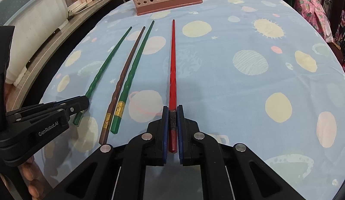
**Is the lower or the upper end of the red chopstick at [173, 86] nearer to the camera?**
Lower

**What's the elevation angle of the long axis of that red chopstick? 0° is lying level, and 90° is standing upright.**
3°

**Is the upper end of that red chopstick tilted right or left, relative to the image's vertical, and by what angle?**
0°

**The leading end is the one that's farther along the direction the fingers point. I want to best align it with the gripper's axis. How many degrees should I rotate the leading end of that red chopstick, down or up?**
Turn it 32° down

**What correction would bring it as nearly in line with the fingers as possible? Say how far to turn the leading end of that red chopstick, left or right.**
0°

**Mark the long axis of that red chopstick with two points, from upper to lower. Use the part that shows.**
[173, 19] and [173, 153]

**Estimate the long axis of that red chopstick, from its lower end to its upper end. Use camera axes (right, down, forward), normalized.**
x=0.01, y=-0.83, z=0.55

